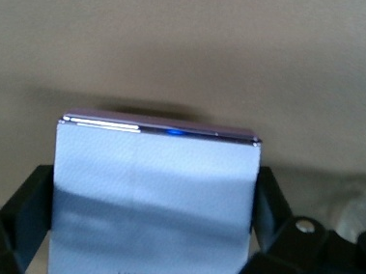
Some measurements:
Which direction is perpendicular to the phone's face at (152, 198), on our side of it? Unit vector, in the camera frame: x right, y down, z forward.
[0.00, 0.29, -0.96]

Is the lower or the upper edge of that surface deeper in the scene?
lower

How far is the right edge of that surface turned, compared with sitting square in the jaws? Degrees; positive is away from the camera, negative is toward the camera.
-1

